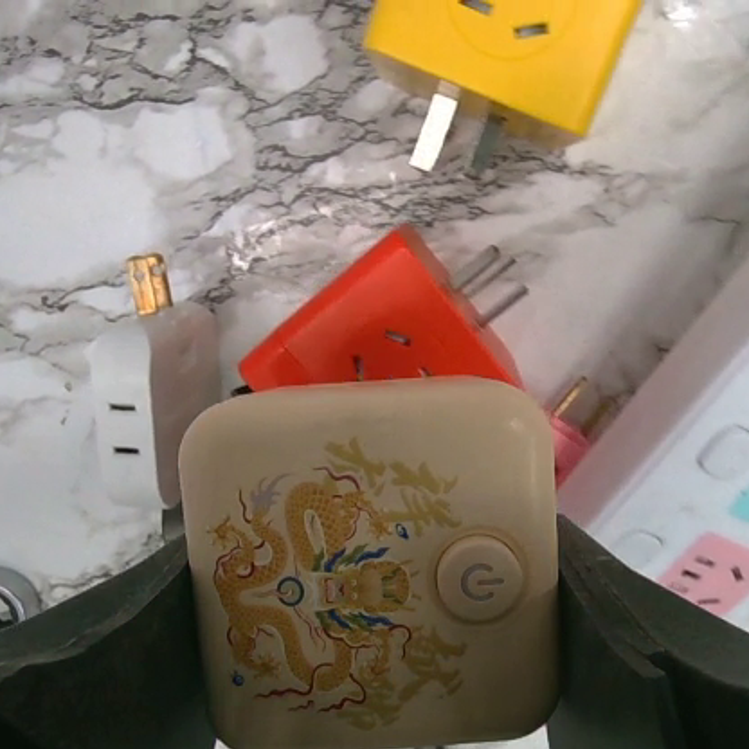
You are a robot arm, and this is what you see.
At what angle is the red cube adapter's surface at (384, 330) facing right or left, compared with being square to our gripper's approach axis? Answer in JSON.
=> {"direction": "left", "degrees": 2}
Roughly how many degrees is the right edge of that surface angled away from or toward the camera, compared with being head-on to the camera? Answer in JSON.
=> {"direction": "toward", "degrees": 5}
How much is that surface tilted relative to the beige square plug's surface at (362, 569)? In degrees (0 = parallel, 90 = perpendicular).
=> 14 deg
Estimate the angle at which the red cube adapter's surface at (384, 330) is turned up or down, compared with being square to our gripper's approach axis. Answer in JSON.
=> {"direction": "up", "degrees": 31}
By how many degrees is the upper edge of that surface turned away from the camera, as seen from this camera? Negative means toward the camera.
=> -10
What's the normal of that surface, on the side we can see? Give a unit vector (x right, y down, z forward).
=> [-0.11, 0.23, -0.97]
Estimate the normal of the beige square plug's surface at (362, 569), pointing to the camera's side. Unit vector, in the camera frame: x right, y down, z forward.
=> [-0.03, -0.01, -1.00]
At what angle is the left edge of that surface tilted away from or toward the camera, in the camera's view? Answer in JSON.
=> {"direction": "away", "degrees": 3}
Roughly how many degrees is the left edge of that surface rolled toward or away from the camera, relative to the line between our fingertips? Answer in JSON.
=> {"direction": "toward", "degrees": 2}
